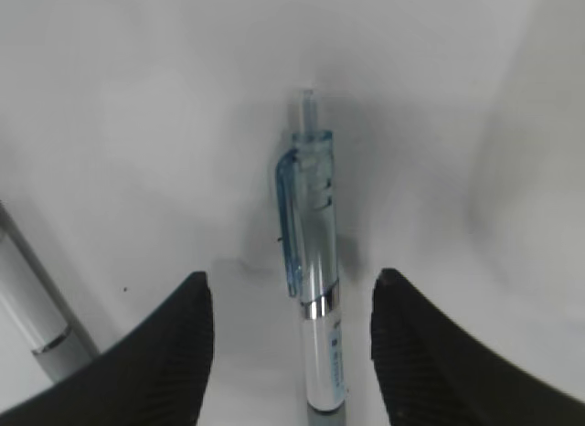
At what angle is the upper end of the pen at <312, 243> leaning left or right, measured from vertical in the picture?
4° left
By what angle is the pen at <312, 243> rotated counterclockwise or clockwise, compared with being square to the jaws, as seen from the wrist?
5° counterclockwise
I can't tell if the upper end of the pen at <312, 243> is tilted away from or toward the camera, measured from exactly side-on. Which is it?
toward the camera
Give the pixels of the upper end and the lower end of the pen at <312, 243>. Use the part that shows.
<301, 91> and <324, 412>
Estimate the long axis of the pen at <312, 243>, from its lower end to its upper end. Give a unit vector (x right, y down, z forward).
x=-0.08, y=-0.94, z=-0.33
